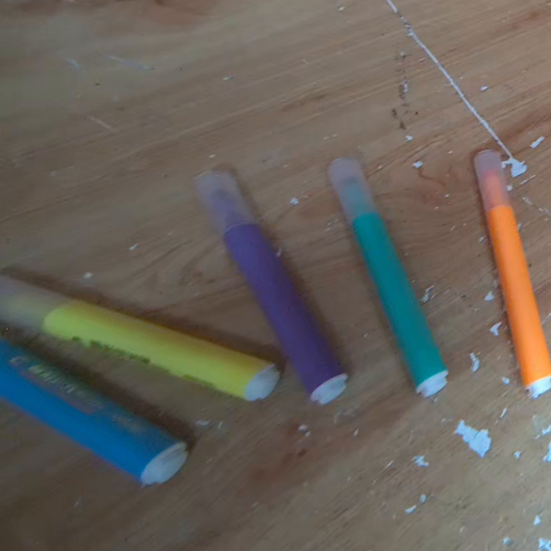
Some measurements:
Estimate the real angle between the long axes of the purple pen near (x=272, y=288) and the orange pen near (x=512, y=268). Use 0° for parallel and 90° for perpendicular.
20 degrees

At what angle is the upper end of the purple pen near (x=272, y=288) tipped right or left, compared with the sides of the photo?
30 degrees left

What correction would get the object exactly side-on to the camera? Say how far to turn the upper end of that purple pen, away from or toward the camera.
turn it 26 degrees toward the camera

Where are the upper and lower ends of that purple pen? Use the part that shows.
(x=206, y=172) and (x=334, y=398)

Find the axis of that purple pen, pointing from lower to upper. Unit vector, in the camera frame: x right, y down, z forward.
(-0.42, -0.79, 0.44)

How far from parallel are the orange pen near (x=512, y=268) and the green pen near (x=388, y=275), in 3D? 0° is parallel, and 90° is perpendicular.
12 degrees

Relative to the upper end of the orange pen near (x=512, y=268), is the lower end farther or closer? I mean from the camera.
closer

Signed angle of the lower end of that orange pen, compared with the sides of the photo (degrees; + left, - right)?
-13

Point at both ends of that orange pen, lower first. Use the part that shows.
(x=542, y=394) and (x=483, y=150)

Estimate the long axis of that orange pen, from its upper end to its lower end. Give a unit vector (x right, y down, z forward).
(0.12, 0.94, -0.32)

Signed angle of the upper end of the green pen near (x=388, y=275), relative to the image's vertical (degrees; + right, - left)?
-22

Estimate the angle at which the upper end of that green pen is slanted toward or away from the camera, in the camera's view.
21 degrees away

